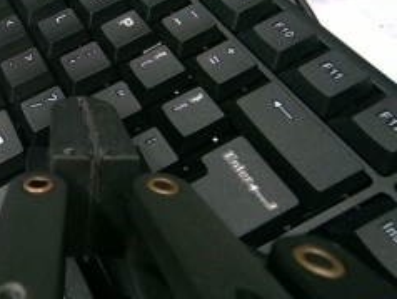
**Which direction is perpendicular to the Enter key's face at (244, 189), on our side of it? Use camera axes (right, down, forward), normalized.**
[0.17, -0.37, -0.91]

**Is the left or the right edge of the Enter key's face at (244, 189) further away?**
The right edge

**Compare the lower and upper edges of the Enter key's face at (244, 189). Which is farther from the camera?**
The upper edge

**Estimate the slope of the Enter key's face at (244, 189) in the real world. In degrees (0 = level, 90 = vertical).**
1 degree

